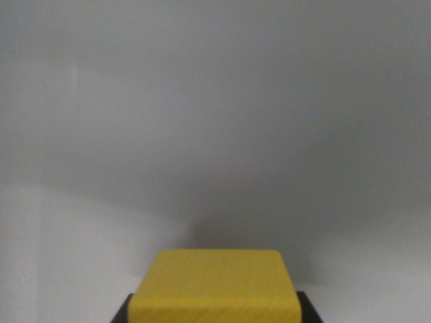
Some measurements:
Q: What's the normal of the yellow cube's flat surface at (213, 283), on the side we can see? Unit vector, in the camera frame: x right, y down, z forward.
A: x=0.00, y=-0.97, z=-0.23
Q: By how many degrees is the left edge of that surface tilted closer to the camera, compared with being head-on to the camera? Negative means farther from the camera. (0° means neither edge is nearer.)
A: 0
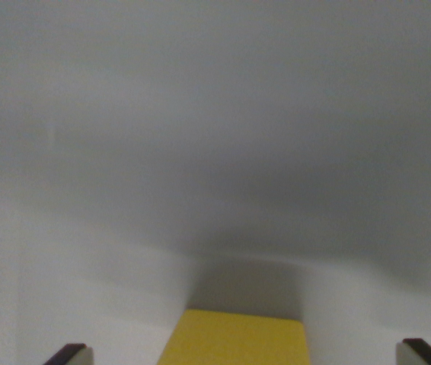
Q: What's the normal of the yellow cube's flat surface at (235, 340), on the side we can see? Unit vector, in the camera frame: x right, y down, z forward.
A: x=0.08, y=-0.99, z=-0.13
